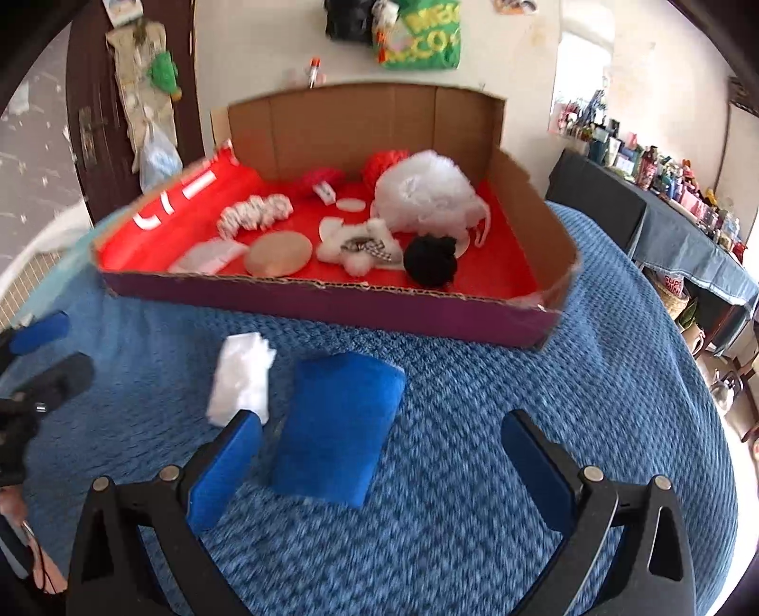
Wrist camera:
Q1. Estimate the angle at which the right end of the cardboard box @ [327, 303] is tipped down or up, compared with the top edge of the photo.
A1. 7 deg down

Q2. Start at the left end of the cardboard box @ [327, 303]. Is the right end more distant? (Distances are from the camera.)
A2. no

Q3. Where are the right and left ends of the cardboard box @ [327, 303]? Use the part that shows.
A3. [558, 335] and [99, 280]

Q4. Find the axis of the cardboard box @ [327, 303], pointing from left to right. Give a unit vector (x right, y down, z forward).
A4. (0.99, 0.13, -0.09)

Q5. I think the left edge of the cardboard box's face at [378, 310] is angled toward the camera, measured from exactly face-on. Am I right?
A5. no

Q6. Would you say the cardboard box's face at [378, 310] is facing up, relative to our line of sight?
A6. no

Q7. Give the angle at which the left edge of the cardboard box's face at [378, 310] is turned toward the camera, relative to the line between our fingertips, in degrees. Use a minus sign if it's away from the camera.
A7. -9

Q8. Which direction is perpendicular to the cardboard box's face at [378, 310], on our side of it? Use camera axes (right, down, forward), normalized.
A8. (-0.15, 0.87, -0.48)

